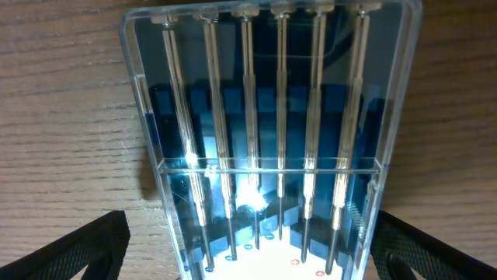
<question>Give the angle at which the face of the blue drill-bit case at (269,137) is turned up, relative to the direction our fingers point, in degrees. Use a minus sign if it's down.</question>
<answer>-1</answer>
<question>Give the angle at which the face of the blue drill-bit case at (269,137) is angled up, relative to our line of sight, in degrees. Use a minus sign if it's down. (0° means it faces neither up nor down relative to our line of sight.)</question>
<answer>-25</answer>
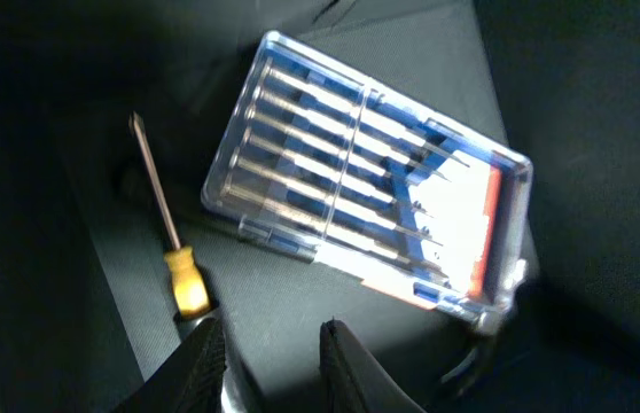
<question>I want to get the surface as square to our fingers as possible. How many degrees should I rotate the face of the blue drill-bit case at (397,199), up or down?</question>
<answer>turn it 32 degrees down</answer>
